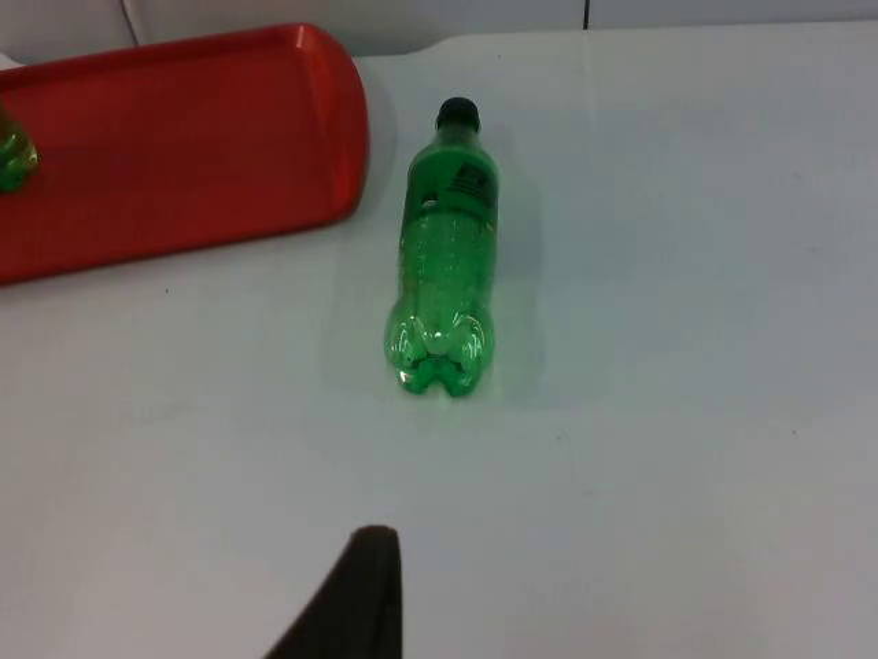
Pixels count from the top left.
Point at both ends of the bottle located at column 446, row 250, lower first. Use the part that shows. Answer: column 437, row 394 and column 456, row 97
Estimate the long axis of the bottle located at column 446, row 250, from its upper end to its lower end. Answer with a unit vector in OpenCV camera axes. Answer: [-0.06, 0.81, -0.59]
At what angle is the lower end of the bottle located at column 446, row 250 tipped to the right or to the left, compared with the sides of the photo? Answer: 4° to the left
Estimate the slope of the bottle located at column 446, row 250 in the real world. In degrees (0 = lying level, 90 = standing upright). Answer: 5°
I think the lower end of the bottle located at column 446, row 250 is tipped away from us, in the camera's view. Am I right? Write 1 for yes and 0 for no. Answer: 0
